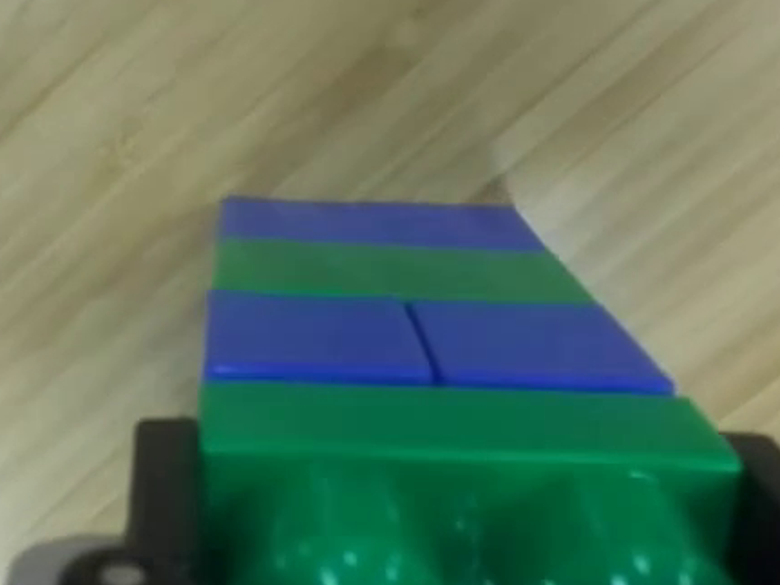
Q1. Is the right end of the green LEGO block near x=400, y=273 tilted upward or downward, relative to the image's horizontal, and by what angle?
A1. down by 2°

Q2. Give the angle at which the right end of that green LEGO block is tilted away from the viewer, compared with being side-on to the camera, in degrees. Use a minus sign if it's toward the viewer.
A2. 3

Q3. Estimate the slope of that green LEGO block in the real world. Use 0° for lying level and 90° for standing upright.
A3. 3°

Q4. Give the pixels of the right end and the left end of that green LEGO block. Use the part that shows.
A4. x=594, y=281 and x=213, y=266

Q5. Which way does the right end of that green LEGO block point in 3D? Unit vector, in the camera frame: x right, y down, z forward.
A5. x=1.00, y=0.04, z=0.05

